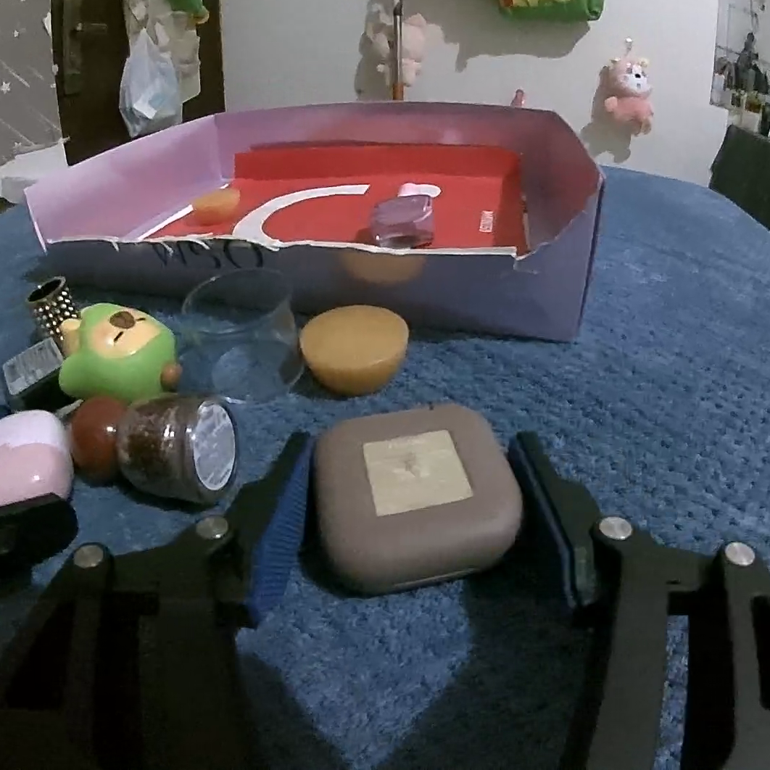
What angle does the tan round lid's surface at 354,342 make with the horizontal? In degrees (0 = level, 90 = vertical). 3°
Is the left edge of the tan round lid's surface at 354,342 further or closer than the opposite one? further
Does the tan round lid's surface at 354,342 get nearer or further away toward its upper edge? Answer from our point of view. further away
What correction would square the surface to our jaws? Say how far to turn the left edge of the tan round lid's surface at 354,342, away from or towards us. turn it towards us by 2°
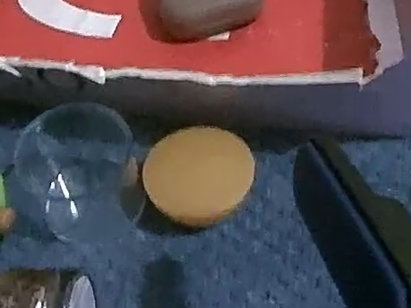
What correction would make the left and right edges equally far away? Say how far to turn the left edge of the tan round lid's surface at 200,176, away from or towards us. turn it towards us by 6°
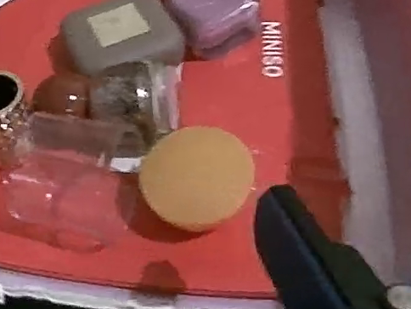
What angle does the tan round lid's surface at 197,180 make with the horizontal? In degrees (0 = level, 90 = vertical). 5°
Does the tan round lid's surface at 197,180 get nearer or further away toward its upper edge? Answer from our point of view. further away
